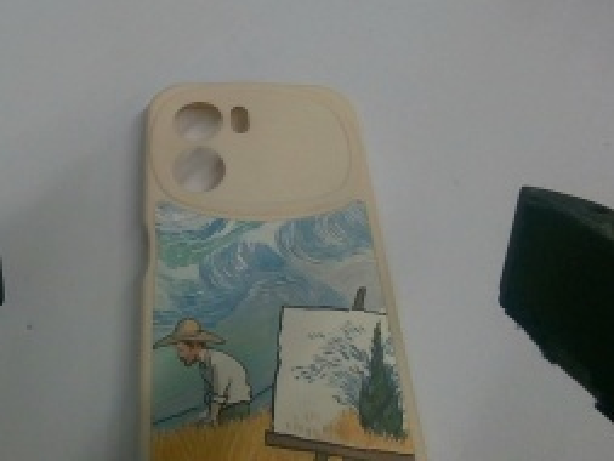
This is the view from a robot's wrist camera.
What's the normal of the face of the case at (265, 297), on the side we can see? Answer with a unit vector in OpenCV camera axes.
x=0.22, y=-0.42, z=-0.88

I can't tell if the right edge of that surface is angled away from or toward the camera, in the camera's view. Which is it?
away

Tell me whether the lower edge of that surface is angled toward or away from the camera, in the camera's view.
toward

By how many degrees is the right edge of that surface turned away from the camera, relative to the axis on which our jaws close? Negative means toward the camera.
3

